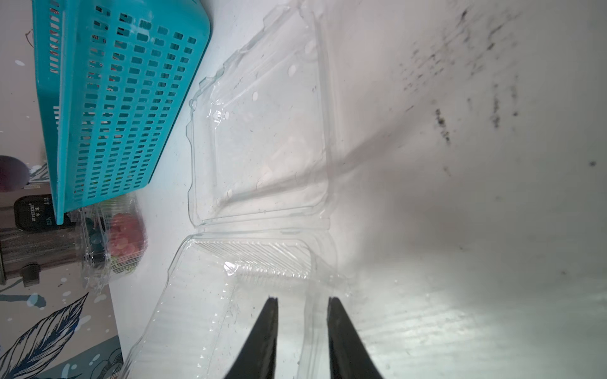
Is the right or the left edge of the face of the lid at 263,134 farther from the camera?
The left edge

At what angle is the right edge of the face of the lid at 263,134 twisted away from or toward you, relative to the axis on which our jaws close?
37 degrees toward me

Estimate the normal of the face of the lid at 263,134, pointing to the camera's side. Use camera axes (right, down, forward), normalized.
x=-0.60, y=0.07, z=-0.80

